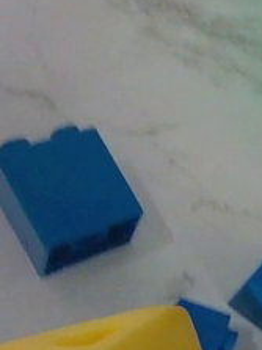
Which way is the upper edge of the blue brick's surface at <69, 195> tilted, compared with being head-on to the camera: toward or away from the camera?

Away

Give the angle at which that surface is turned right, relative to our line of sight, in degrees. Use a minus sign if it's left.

3

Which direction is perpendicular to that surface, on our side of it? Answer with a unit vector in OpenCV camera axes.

[0.11, -0.43, -0.89]

